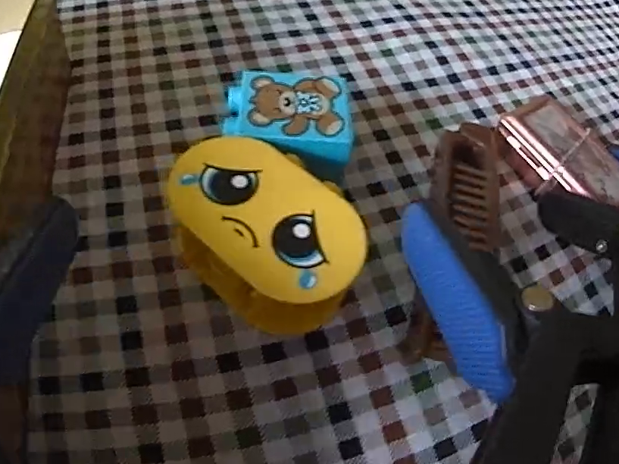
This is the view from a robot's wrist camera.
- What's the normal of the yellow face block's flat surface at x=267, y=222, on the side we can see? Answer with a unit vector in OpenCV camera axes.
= x=0.14, y=-0.47, z=-0.87
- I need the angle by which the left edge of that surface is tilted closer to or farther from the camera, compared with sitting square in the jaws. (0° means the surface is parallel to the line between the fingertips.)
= 0 degrees
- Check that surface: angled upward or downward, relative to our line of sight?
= upward
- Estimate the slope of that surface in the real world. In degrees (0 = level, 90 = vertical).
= 0 degrees
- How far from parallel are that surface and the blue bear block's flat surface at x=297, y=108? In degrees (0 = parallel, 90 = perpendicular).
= 1 degree
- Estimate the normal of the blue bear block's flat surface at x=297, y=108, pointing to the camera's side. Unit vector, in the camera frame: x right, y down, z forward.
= x=0.13, y=-0.47, z=-0.87
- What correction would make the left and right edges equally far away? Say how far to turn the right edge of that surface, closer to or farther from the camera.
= turn it 8 degrees closer to the camera
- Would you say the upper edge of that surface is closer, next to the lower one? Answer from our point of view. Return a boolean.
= false
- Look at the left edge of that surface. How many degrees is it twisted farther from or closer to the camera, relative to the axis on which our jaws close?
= 0 degrees
